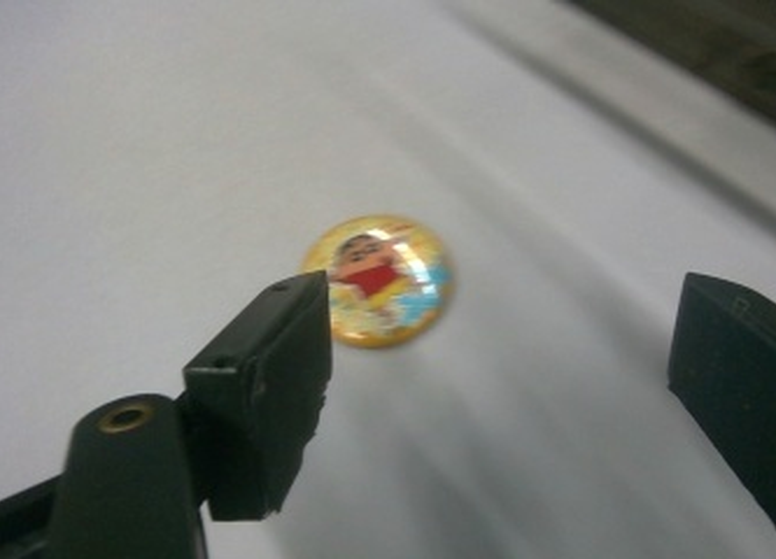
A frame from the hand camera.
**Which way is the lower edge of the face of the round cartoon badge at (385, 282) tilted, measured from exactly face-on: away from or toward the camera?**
toward

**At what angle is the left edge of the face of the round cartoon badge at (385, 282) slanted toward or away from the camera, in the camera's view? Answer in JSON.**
{"direction": "away", "degrees": 4}

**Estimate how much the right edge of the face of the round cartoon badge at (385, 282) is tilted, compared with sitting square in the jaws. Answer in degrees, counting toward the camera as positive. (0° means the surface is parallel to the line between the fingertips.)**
-2

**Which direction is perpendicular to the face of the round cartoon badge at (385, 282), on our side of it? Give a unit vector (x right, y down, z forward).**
(-0.06, -0.49, -0.87)

